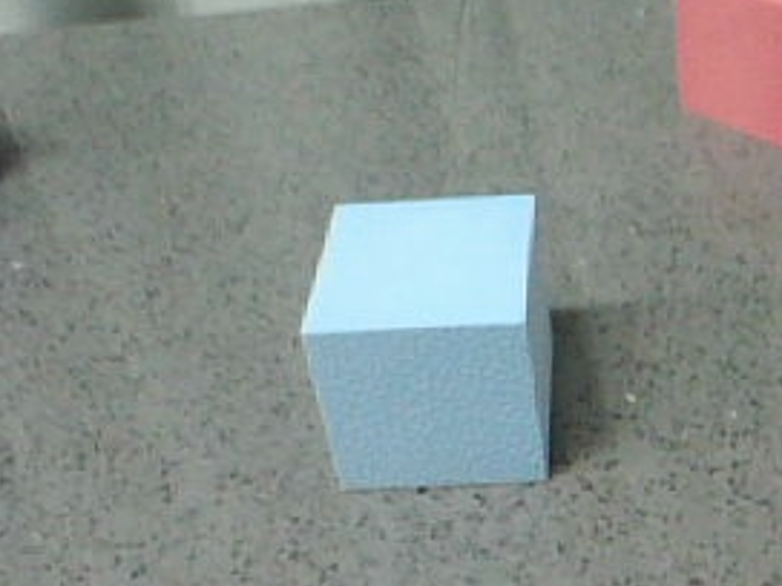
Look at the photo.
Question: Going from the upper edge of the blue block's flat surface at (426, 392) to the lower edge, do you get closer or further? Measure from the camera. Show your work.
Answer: Normal (right, down, forward): (-0.11, 0.61, -0.79)
Result: further

